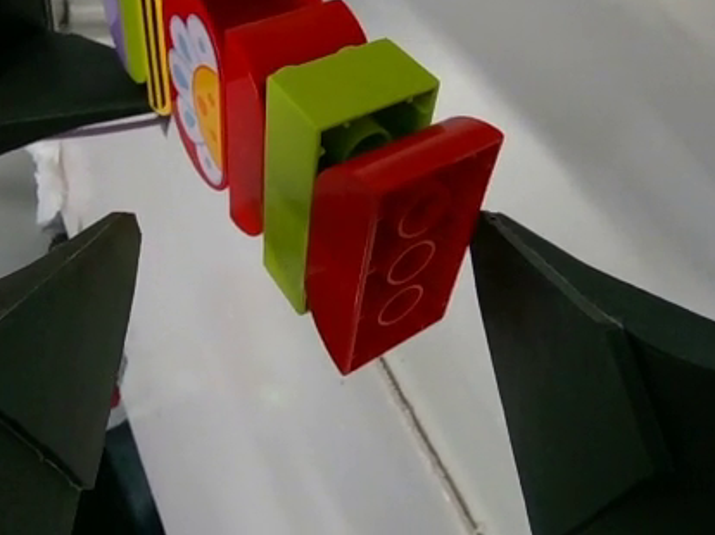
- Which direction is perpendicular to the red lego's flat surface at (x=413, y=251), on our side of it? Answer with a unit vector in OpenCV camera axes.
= x=0.56, y=0.66, z=-0.51
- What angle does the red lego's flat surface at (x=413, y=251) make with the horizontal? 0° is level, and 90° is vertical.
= 89 degrees
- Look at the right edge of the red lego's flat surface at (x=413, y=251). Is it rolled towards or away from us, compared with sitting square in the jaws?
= away from us
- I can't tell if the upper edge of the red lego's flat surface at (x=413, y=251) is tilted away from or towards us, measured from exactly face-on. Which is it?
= towards us
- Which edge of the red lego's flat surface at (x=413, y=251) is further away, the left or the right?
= the right edge
